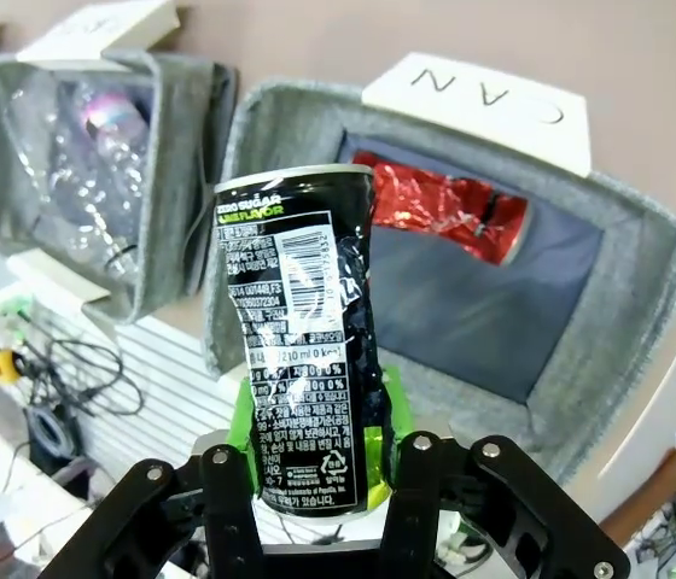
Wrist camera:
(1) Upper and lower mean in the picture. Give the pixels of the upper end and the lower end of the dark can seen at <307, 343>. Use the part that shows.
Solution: <277, 170> and <337, 516>
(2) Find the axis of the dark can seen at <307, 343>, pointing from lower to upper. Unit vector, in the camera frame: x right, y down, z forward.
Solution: [-0.16, -0.98, -0.10]
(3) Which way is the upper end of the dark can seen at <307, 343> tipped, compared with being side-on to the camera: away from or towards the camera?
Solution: Towards.
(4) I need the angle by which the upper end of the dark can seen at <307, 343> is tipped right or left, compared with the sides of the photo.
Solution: 10 degrees left.
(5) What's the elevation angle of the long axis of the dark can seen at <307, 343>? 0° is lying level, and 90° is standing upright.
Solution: 6 degrees.
